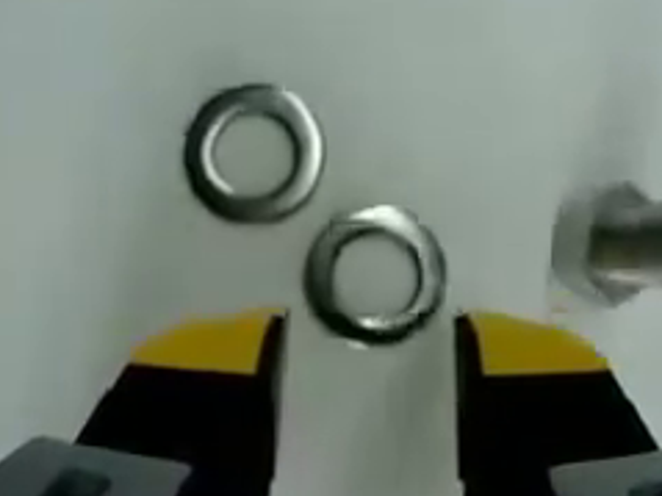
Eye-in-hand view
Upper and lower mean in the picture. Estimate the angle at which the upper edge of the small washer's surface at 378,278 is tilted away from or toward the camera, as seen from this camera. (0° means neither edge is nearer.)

5° toward

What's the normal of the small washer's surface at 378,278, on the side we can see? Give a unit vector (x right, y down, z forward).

(0.01, 0.03, -1.00)

